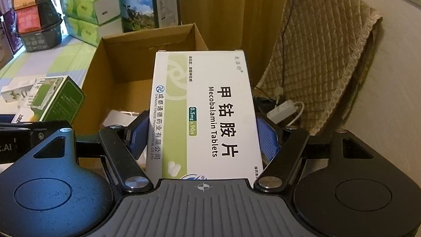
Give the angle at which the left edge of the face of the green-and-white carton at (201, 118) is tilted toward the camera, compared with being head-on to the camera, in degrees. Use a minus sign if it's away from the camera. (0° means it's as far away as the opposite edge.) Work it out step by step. Normal (right, down, forward): [0.07, -0.45, -0.89]
Result: 2
